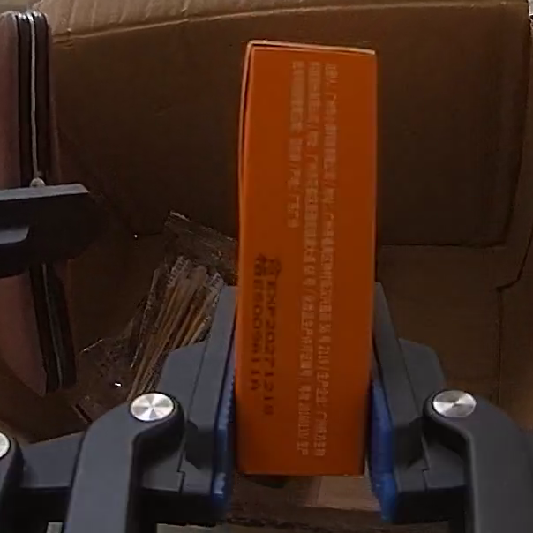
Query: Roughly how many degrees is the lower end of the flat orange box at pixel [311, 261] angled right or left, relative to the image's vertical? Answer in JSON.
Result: {"direction": "left", "degrees": 2}
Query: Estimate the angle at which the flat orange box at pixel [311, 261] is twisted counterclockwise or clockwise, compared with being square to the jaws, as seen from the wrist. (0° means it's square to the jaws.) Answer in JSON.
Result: {"direction": "clockwise", "degrees": 2}
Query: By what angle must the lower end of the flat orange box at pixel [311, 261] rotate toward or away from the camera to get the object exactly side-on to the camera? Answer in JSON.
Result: {"turn": "toward", "degrees": 2}
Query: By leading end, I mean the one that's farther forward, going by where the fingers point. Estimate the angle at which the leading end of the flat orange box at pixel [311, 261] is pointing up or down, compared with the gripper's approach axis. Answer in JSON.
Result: {"direction": "up", "degrees": 66}
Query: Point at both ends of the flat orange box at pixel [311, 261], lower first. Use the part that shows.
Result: [301, 478] and [319, 42]
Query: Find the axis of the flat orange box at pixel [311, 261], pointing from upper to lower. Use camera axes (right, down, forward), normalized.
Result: (-0.05, 1.00, 0.04)
